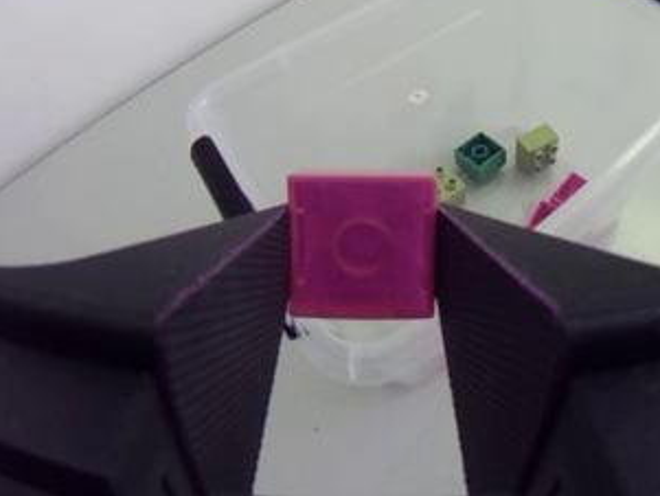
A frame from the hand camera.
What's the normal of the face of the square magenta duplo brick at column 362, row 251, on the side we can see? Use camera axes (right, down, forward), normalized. x=-0.10, y=0.22, z=-0.97
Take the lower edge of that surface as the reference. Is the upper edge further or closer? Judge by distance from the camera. closer
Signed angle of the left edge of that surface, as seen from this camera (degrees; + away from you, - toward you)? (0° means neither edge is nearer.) 2
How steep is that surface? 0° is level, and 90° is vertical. 42°
